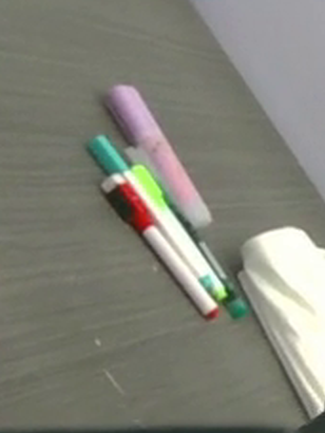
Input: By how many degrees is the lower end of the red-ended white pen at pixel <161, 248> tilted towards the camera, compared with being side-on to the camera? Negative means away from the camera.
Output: 7
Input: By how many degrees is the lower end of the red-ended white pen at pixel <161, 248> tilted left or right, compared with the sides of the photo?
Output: 37 degrees right
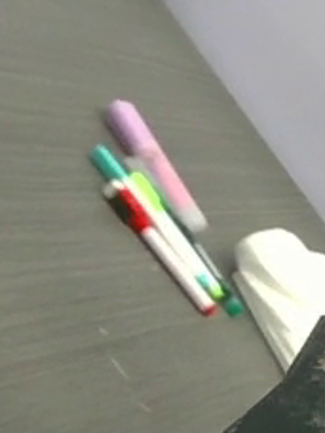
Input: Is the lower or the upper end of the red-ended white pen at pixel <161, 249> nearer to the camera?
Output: lower
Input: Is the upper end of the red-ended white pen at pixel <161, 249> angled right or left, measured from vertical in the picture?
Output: left
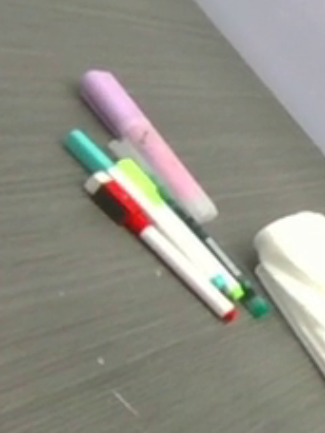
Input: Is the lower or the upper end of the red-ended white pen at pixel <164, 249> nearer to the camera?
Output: lower
